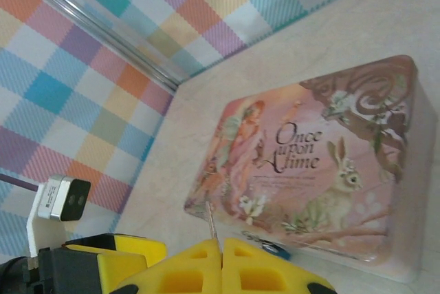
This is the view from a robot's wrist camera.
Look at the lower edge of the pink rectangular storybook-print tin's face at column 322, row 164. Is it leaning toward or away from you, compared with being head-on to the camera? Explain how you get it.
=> Normal (right, down, forward): [-0.70, -0.47, -0.53]
Result: toward me
